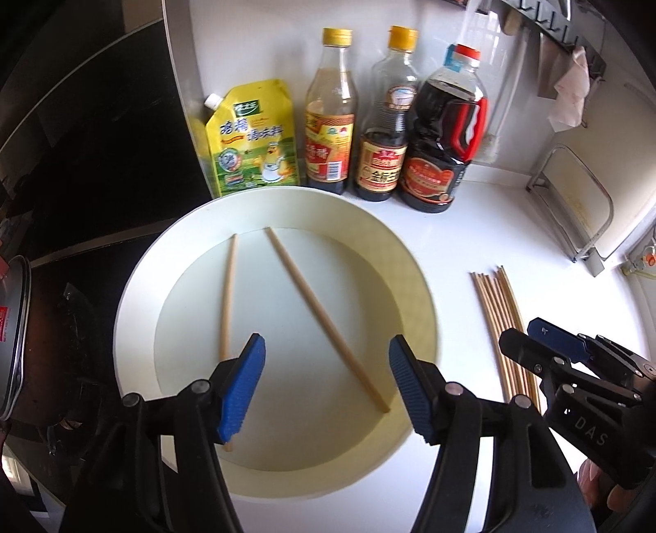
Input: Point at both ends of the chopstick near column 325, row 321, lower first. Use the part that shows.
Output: column 386, row 413 and column 266, row 227
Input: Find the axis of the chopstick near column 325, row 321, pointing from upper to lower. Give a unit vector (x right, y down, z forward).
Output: [0.52, 0.73, -0.44]
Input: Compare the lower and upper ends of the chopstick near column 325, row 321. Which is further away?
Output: Upper.
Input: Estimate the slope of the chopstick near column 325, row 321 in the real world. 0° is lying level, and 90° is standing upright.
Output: 1 degree.
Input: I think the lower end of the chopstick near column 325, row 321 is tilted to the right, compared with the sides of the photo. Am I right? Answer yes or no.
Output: Yes.
